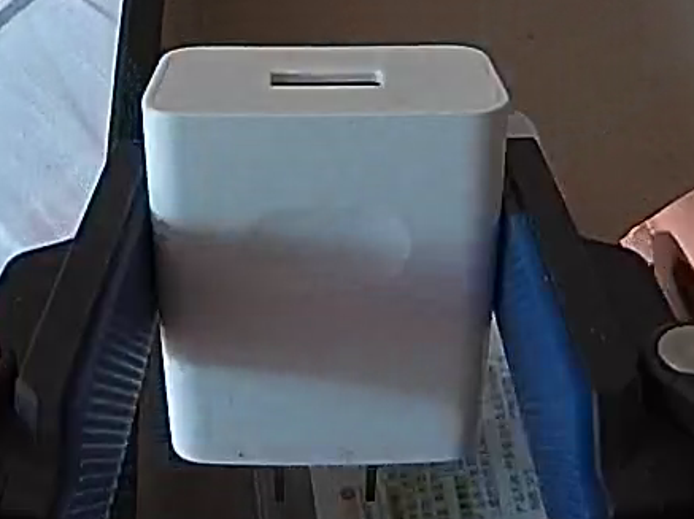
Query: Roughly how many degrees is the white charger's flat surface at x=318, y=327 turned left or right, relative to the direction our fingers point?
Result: left by 3°
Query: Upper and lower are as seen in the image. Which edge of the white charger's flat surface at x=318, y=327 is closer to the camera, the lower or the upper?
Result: the upper edge
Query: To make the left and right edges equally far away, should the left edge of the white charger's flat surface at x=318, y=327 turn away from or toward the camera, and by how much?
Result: turn it toward the camera by 2°
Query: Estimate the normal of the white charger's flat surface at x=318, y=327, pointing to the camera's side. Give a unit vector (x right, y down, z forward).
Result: [0.00, 0.25, -0.97]
